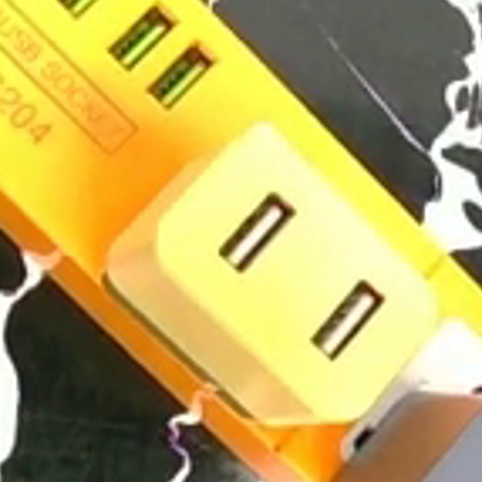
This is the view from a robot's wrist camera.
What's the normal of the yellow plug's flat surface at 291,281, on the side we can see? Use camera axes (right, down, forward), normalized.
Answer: x=0.29, y=-0.13, z=-0.95
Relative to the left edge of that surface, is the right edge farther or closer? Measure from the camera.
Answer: Farther.
